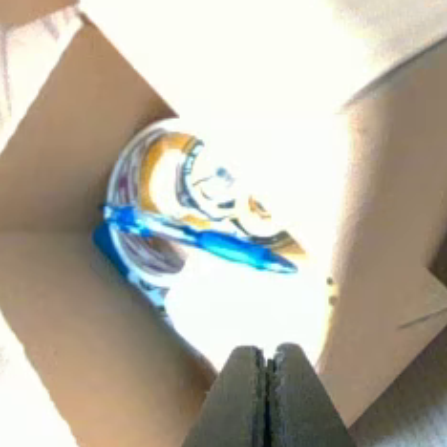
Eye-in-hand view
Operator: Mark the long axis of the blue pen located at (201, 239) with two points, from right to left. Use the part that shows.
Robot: (297, 267) and (102, 211)
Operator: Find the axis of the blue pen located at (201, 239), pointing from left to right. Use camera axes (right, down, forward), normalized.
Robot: [0.83, 0.22, -0.51]
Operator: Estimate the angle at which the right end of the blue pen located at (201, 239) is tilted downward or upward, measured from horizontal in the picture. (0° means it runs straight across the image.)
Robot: Downward by 16°
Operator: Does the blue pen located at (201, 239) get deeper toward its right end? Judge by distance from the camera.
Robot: No
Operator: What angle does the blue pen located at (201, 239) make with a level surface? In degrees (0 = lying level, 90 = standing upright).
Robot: 4°
